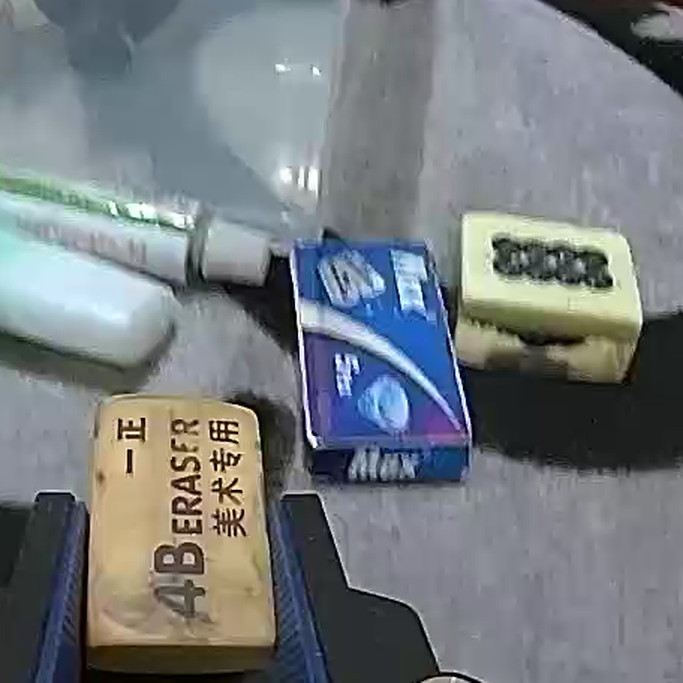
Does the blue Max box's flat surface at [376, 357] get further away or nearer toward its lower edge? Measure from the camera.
nearer

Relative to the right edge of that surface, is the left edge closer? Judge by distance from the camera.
yes

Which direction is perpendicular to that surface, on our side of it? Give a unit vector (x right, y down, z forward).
[0.09, -0.66, -0.74]

